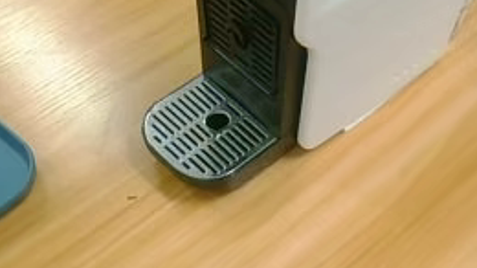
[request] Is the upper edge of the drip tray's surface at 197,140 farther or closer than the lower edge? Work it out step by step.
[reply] Normal (right, down, forward): [0.03, -0.66, -0.75]
Result: farther
